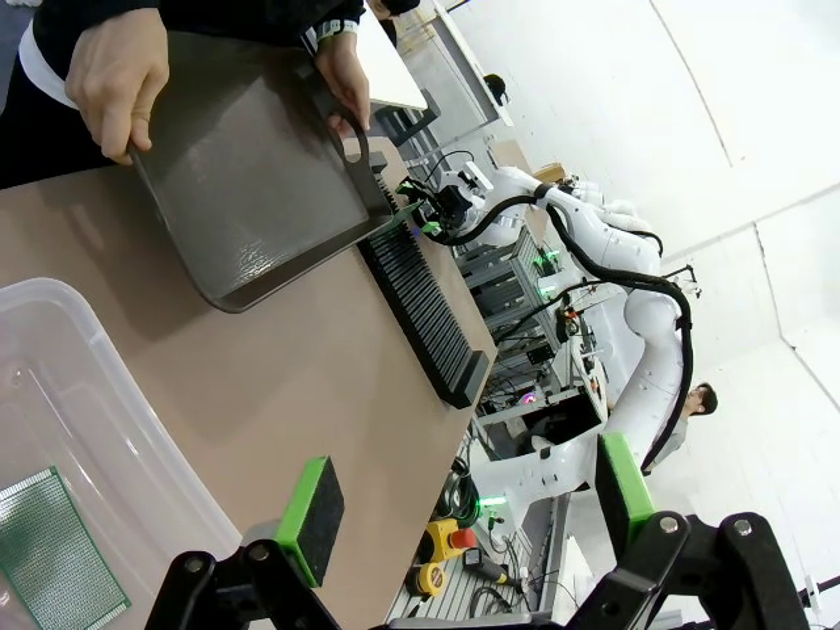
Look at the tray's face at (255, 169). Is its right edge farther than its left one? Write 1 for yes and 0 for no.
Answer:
1
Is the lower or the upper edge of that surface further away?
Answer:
Upper
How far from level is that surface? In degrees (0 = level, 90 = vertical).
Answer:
7°
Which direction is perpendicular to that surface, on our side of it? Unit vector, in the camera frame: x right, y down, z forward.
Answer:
x=0.86, y=-0.23, z=-0.47
